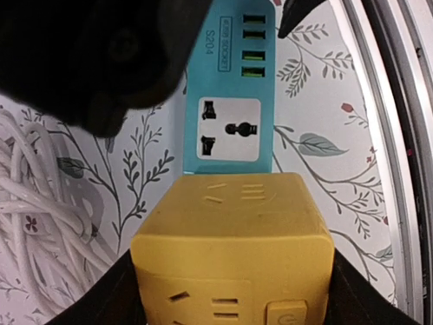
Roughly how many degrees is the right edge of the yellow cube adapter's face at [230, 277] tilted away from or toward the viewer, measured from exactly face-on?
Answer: Toward by 4°.
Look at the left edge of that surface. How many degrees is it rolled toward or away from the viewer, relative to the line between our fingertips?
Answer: Away by 3°.
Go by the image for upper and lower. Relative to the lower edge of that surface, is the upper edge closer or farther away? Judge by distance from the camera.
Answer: Closer.
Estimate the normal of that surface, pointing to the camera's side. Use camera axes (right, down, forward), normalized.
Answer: (-0.10, 0.21, -0.97)
